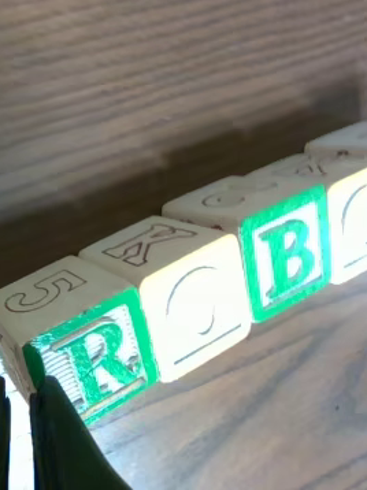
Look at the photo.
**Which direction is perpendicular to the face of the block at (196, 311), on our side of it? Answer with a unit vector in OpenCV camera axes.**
[0.65, 0.14, -0.75]

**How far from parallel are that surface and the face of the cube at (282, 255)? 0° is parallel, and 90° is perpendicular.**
2°

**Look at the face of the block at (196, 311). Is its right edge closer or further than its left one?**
further

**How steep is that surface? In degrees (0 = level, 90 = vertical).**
4°

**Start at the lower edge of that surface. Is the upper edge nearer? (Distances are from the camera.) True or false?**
true

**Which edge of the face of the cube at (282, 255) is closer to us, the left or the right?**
left

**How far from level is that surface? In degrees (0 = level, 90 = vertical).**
3°

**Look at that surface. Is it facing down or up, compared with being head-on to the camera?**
down

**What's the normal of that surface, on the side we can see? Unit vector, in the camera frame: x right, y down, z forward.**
[0.64, 0.16, -0.75]

